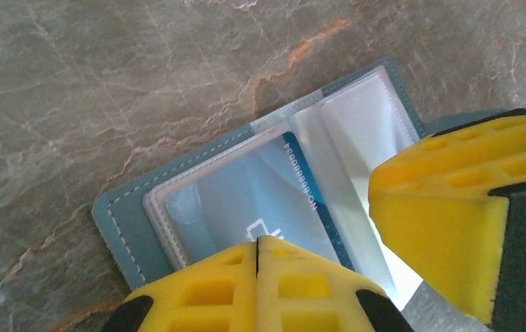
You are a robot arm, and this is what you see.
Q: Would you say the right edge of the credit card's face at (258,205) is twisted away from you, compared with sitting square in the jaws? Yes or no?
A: yes
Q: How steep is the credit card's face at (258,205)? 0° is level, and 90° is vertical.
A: 2°
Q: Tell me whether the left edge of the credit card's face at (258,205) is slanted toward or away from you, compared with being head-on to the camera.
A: toward
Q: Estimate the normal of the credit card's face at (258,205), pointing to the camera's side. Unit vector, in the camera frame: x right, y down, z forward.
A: x=0.49, y=-0.14, z=-0.86
